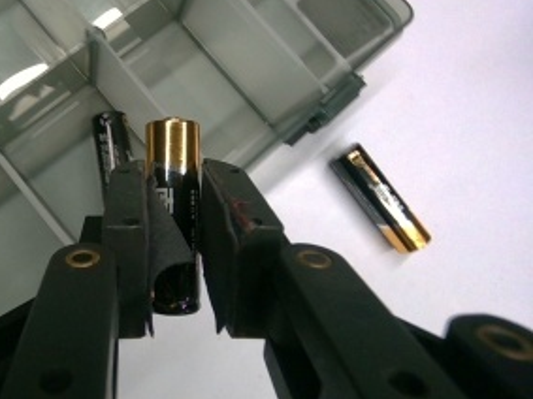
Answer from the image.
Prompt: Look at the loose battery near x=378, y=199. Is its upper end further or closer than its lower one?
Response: closer

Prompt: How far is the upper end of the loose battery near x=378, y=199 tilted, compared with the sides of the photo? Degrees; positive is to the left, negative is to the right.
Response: 36

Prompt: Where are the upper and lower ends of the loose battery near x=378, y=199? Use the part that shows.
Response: x=343, y=152 and x=415, y=250

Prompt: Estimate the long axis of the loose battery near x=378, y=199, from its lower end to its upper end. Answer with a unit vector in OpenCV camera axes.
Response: [-0.56, -0.81, -0.17]

